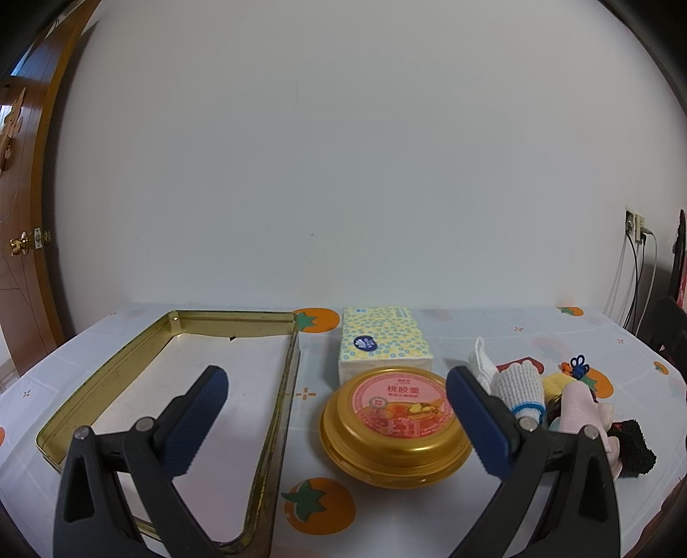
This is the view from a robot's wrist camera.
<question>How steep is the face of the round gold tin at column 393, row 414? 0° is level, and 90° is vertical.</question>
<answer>2°.</answer>
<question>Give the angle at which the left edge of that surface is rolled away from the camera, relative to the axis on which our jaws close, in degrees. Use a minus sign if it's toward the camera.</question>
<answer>1</answer>
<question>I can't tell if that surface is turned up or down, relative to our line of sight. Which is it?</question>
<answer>Up.</answer>
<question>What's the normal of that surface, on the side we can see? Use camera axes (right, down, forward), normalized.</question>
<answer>x=0.01, y=-0.97, z=-0.26</answer>
